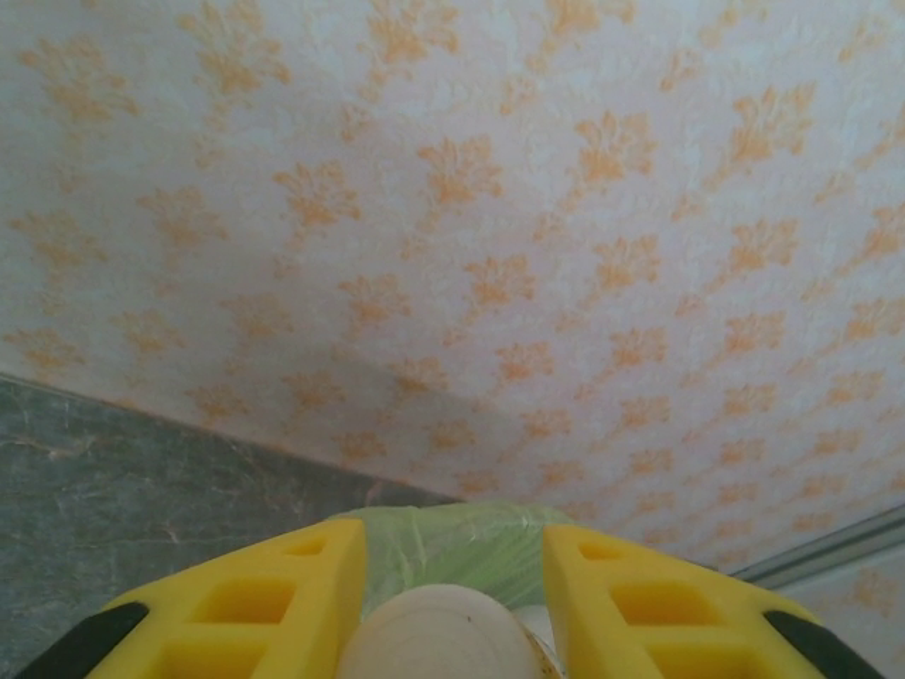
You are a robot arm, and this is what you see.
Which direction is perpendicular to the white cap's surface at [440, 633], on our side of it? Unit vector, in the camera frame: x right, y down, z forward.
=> (0.07, -0.76, -0.64)
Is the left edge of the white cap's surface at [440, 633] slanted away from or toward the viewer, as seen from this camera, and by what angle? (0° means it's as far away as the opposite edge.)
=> Toward the viewer by 4 degrees
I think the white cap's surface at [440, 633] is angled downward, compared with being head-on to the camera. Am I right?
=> No
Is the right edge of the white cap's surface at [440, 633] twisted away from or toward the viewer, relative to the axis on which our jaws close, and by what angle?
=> Away from the viewer by 5 degrees
